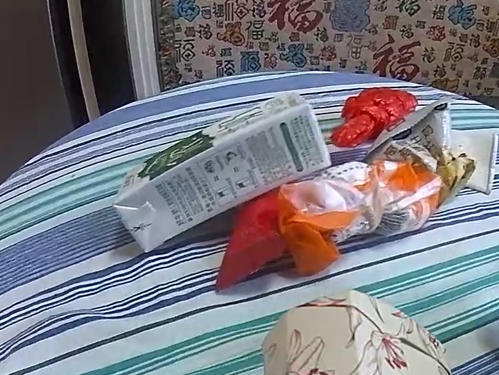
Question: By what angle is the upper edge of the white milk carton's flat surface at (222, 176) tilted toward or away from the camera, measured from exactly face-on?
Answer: toward by 23°

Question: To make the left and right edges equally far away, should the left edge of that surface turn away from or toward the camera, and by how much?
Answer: 0°

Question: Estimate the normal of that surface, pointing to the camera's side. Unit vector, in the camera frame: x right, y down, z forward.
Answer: (0.06, 0.41, -0.91)

